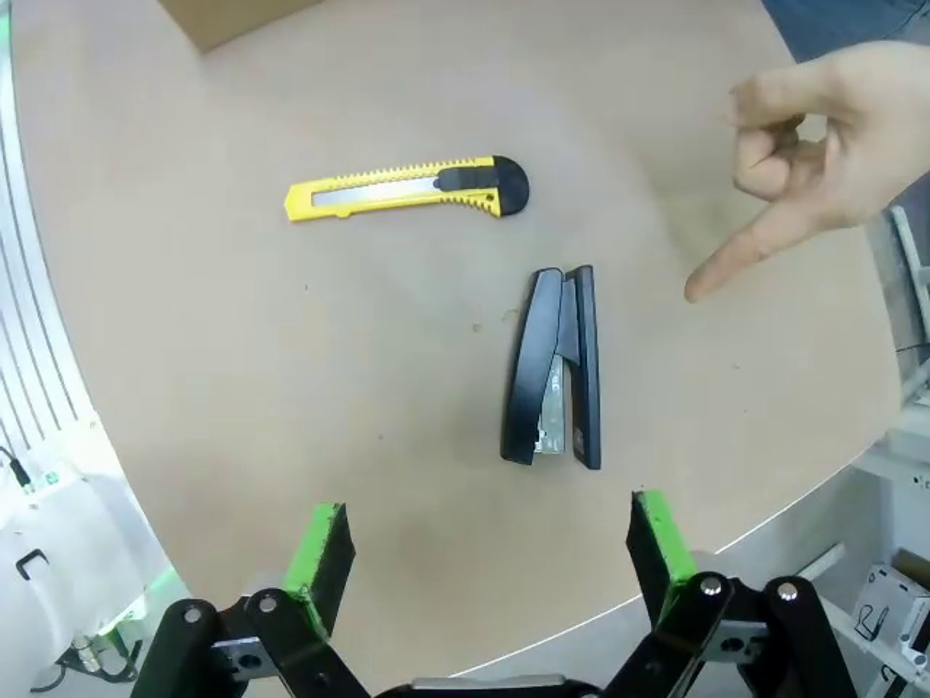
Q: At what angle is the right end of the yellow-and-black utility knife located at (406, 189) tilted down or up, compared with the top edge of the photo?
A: up by 6°
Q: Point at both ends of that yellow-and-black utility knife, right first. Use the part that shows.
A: (528, 180) and (285, 204)
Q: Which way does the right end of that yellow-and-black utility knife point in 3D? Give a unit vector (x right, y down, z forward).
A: [1.00, -0.09, 0.03]
